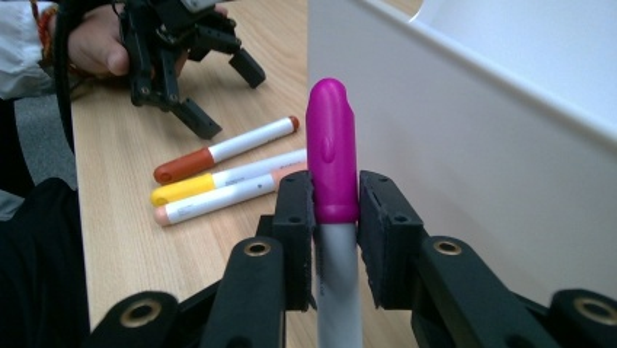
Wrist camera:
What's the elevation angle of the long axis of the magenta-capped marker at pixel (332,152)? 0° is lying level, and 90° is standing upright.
32°

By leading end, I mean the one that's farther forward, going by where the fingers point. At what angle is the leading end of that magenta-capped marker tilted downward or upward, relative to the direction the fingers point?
Upward by 63°

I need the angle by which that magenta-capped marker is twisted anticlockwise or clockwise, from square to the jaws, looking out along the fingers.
Anticlockwise by 3°

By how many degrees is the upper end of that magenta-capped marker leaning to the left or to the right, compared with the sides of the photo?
To the left by 3°

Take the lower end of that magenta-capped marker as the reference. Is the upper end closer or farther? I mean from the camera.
Farther

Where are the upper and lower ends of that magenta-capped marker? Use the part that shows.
(328,78) and (336,224)

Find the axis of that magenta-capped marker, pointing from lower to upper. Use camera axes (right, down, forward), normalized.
x=-0.04, y=-0.98, z=0.18

